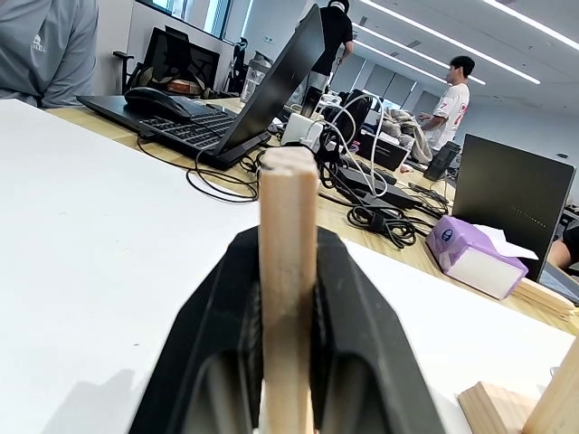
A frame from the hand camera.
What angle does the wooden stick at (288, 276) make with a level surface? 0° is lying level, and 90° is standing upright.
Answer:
66 degrees
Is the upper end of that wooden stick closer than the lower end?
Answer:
Yep
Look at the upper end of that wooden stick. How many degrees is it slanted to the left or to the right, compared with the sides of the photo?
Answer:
0 degrees
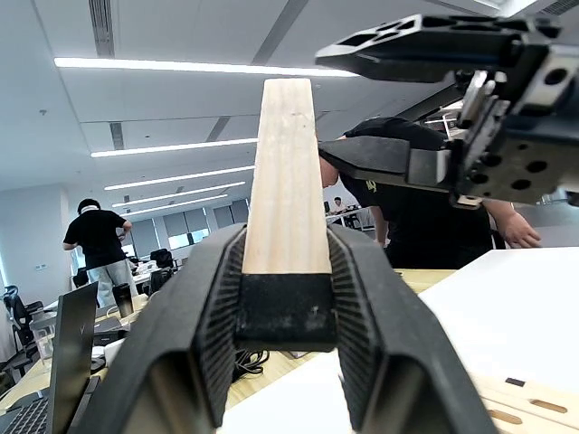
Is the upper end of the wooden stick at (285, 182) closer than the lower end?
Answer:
Nope
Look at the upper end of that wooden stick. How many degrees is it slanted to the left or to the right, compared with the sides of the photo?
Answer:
0 degrees
